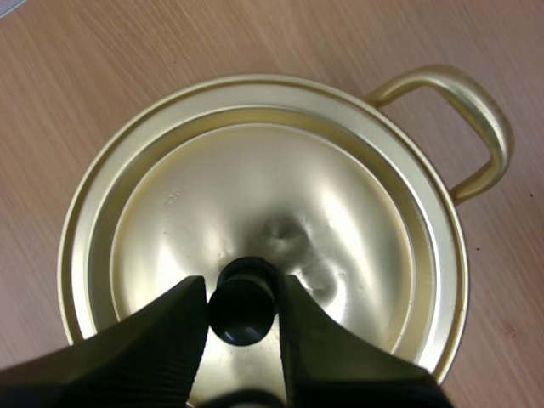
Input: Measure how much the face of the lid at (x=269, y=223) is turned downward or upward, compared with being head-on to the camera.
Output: 8 deg down.
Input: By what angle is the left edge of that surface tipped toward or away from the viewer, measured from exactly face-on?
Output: 6 deg away.
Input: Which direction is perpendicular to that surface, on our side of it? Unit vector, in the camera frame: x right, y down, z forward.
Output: (-0.10, 0.08, -0.99)
